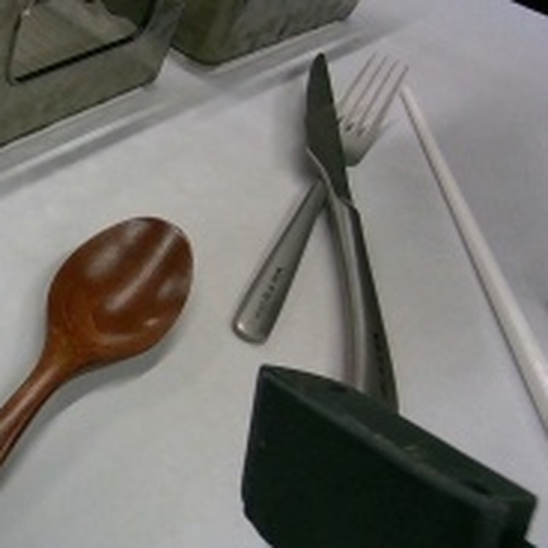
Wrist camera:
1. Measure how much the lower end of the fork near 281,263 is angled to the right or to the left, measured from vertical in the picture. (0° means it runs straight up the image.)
26 deg to the left
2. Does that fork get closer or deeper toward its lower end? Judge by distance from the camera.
closer
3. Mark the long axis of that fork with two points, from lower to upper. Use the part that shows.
243,340 and 321,180
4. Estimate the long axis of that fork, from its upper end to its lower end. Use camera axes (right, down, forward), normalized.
[-0.25, 0.58, -0.78]
